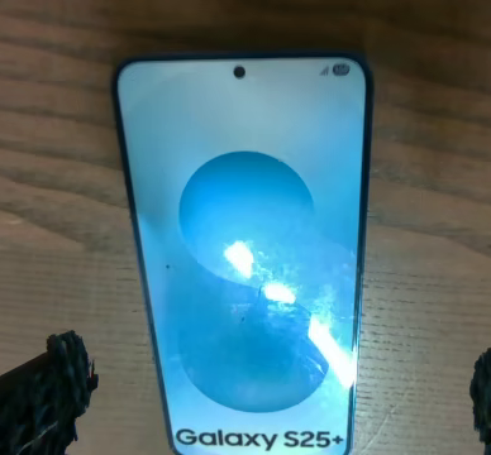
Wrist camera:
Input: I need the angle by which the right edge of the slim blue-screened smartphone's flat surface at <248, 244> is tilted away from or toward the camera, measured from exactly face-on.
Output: toward by 6 degrees
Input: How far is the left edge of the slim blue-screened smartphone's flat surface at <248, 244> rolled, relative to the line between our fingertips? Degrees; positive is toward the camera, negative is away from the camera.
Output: -1
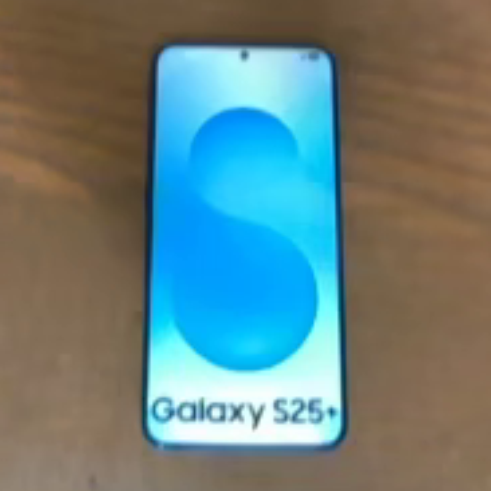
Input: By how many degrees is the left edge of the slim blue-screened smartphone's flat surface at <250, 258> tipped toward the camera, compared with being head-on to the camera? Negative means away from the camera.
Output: 5
